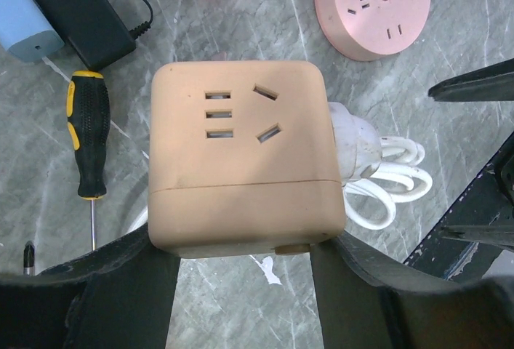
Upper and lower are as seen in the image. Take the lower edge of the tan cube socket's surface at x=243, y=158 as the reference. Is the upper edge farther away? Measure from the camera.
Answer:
yes
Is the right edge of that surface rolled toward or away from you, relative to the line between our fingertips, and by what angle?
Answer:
away by 5 degrees
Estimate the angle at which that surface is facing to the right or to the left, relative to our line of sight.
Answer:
right by 2 degrees
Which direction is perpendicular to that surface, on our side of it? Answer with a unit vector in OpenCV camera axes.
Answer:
(0.08, -0.28, -0.96)
